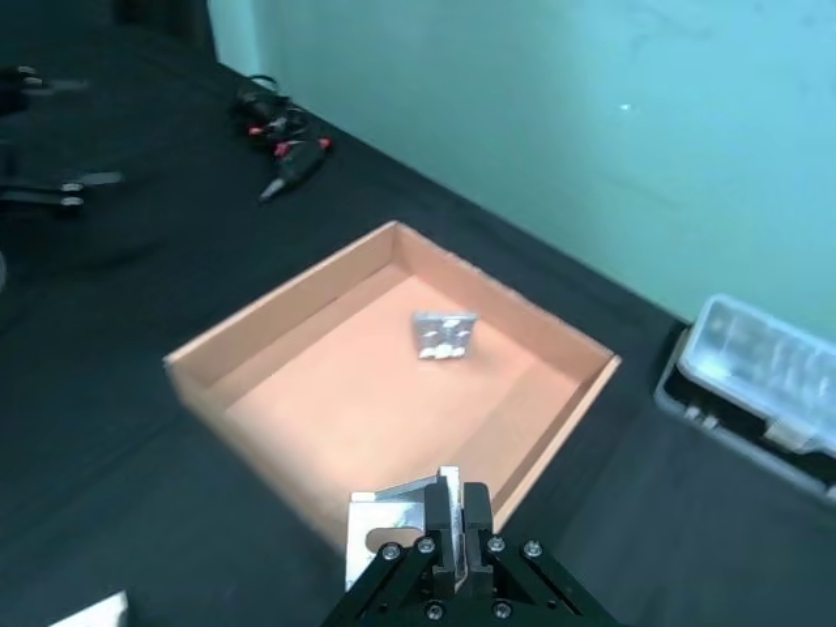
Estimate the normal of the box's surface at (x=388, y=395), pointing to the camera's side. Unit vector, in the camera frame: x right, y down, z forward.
(0.14, -0.68, -0.72)
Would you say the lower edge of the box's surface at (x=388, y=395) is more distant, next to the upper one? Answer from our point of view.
No
